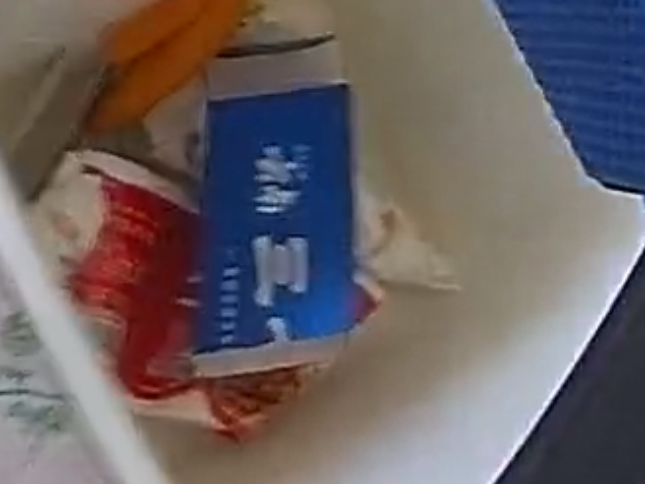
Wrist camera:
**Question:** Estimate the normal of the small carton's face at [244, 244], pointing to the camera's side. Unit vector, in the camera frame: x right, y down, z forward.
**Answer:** (0.01, -0.20, -0.98)

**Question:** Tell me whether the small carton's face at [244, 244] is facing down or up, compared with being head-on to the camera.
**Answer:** Up.

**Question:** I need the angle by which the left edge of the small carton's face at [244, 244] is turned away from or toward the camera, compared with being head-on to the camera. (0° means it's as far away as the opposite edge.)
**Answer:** 3° away from the camera.

